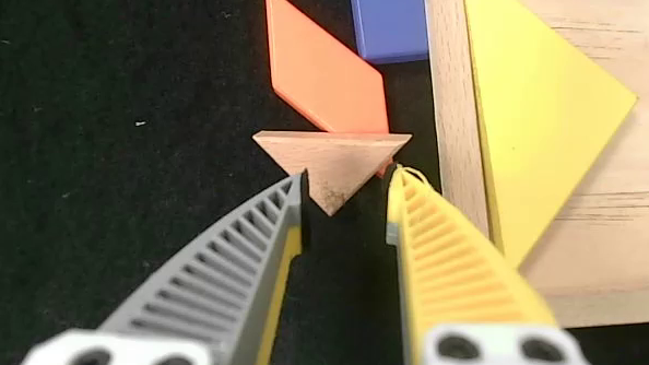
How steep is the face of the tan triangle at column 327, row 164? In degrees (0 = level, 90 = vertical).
27°.
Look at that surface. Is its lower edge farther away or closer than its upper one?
Farther away.
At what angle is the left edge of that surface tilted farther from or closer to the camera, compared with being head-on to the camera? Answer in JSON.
{"direction": "farther", "degrees": 18}
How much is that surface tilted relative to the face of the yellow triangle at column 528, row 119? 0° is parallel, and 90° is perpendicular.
26°.
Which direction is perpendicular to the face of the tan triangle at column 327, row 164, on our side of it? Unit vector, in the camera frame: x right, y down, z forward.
[-0.30, 0.28, -0.91]
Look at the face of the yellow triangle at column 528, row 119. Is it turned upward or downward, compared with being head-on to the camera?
Up.
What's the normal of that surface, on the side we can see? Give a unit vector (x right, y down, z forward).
[-0.06, -0.09, -0.99]
